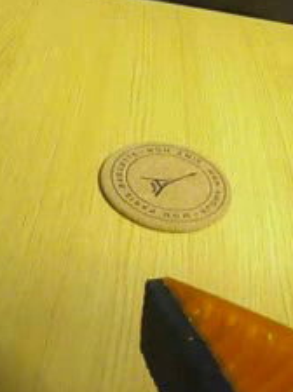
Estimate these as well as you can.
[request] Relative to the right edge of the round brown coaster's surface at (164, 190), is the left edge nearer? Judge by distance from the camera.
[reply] yes
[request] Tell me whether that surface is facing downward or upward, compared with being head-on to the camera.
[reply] upward
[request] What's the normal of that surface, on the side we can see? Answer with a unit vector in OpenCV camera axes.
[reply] [0.23, -0.67, -0.71]
